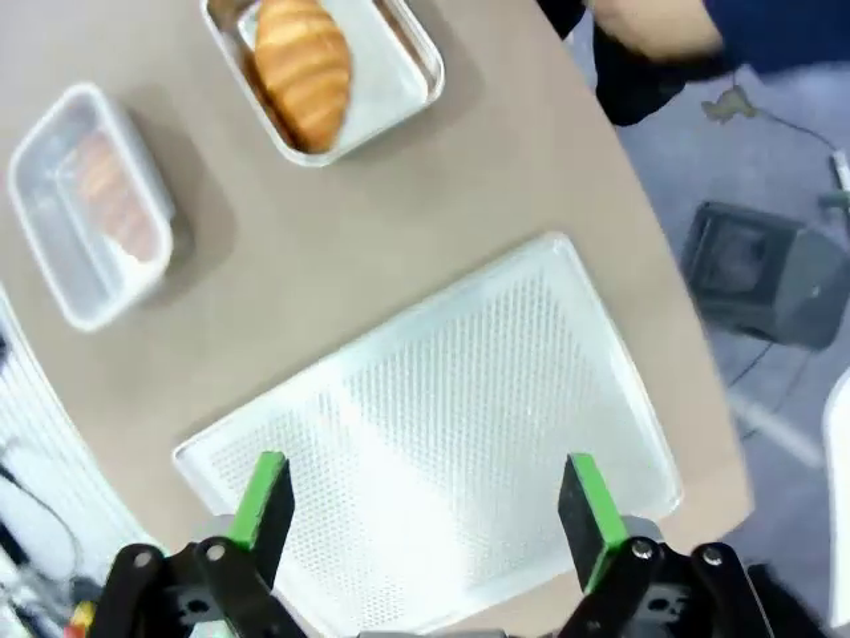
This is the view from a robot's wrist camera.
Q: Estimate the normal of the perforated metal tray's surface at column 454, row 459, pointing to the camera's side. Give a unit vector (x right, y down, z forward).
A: x=0.00, y=0.19, z=-0.98
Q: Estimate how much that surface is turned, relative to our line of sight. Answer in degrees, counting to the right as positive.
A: 3
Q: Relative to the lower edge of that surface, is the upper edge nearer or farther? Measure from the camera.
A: nearer
